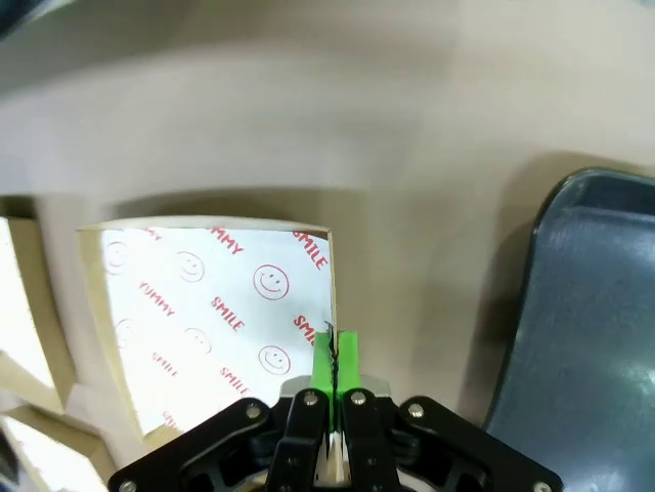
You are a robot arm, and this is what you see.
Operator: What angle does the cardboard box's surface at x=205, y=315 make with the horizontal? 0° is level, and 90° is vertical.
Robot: 4°
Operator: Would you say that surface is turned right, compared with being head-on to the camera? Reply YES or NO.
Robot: NO
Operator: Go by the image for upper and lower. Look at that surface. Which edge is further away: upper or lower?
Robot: the lower edge
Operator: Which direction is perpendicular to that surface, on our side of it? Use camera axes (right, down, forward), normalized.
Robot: [-0.17, 0.27, -0.95]
